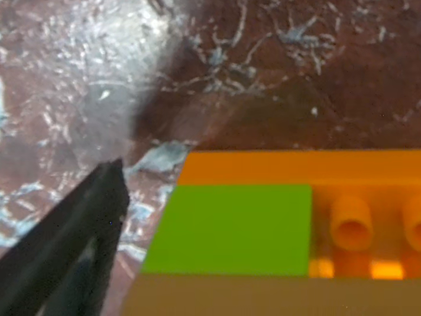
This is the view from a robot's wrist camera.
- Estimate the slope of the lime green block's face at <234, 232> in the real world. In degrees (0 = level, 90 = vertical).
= 89 degrees
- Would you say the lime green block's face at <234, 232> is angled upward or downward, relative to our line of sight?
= upward
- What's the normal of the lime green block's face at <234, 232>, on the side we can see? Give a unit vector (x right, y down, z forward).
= [-0.10, -0.76, -0.64]
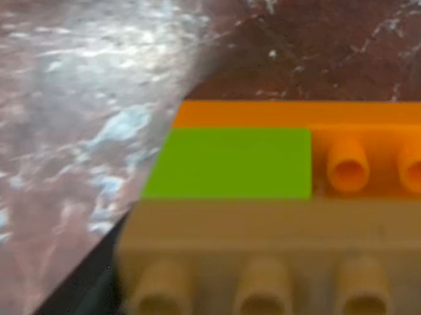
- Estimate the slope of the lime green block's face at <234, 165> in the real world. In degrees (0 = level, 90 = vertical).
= 83 degrees
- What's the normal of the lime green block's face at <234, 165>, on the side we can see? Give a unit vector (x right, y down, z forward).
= [-0.14, -0.69, -0.71]
